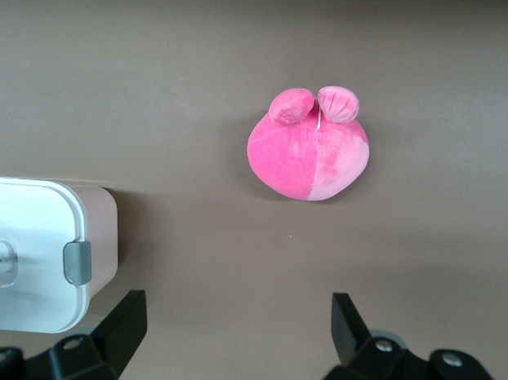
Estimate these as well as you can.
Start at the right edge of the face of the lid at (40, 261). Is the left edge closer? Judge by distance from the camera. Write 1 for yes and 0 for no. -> 0
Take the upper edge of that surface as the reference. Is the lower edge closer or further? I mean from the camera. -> further
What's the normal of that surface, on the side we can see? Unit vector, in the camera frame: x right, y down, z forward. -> x=-0.09, y=0.12, z=-0.99
